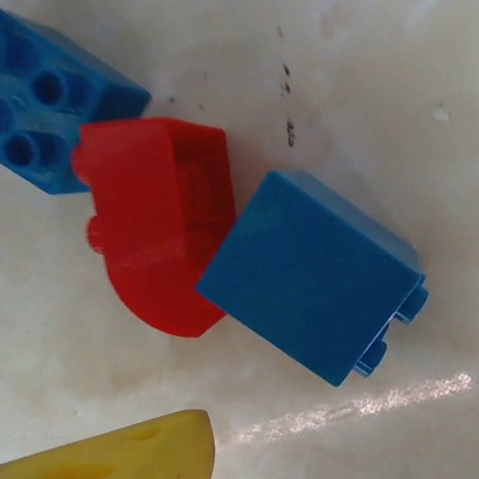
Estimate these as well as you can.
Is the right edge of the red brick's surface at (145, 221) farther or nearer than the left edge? Nearer
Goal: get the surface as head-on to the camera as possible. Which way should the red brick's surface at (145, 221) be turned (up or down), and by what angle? Turn it 8° up
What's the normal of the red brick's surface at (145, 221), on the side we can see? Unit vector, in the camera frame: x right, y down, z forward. x=-0.32, y=0.15, z=-0.94
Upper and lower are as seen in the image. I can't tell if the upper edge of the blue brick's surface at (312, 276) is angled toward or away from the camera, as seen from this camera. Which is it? Toward
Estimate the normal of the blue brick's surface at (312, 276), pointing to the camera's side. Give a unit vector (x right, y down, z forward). x=-0.33, y=0.12, z=-0.94
